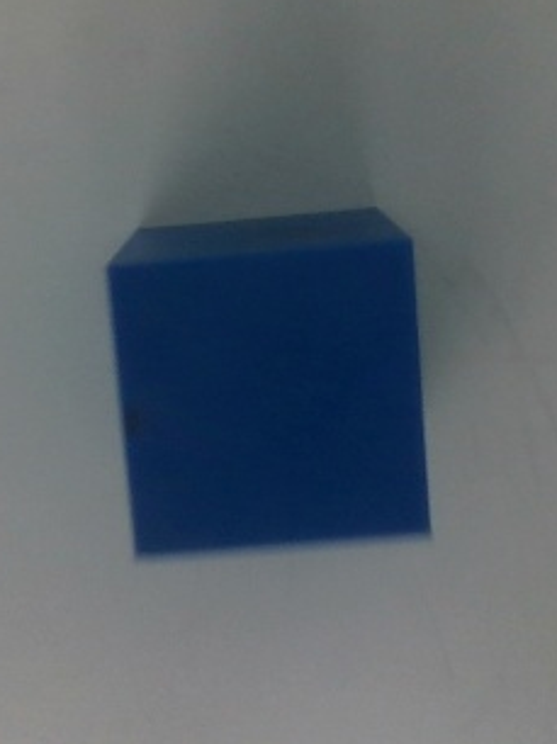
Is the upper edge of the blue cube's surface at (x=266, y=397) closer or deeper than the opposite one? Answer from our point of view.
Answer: Closer.
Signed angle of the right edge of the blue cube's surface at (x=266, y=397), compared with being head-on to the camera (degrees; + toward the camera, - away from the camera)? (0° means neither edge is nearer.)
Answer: -3
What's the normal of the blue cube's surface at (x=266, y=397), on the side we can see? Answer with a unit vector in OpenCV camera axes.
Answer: x=0.07, y=0.21, z=-0.97
